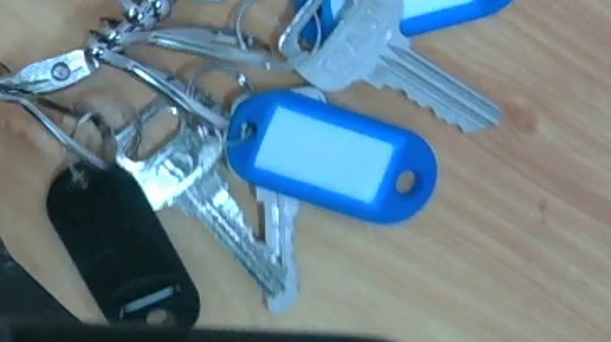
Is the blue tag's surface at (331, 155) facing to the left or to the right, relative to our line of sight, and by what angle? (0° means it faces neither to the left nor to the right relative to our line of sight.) 28° right
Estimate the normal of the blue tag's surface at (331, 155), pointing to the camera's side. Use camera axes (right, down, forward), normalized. (0.44, 0.20, -0.87)
